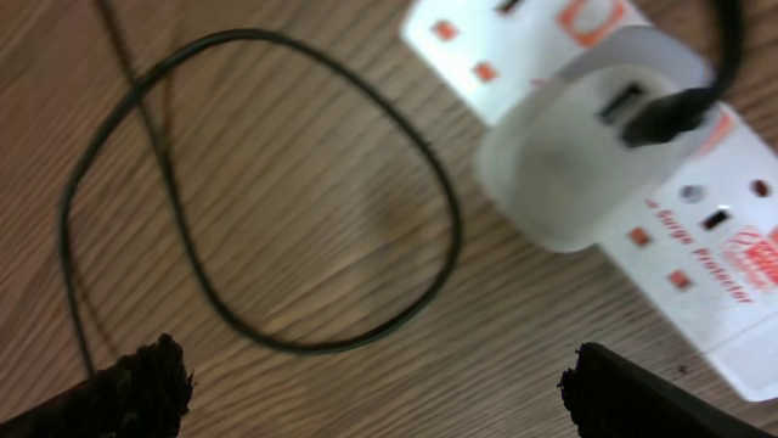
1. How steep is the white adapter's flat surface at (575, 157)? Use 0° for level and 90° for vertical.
4°
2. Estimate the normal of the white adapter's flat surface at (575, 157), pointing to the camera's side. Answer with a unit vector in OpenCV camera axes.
[-0.29, 0.21, -0.94]
